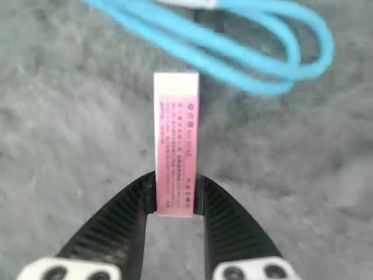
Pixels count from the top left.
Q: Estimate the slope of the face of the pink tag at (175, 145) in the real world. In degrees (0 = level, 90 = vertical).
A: 2°
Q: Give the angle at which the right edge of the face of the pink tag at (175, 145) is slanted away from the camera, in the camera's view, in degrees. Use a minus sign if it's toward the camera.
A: -4
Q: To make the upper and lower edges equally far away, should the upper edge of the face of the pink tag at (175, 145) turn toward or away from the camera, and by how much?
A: Turn it away from the camera by 23°
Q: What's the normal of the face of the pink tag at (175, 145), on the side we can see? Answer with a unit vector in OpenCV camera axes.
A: x=-0.03, y=0.37, z=-0.93
